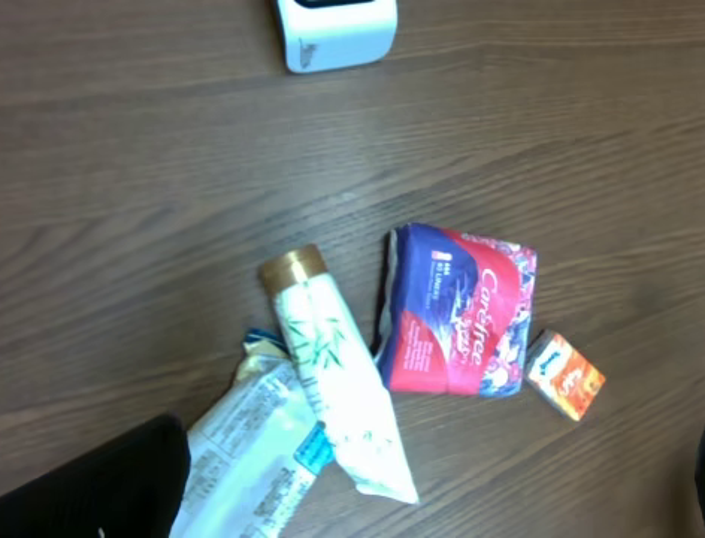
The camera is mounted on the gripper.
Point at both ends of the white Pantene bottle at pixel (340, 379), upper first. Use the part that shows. (286, 254) and (398, 512)
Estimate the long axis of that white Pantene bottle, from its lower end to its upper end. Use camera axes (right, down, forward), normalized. (-0.39, -0.92, 0.05)
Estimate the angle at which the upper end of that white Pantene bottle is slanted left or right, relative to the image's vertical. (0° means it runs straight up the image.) 24 degrees left
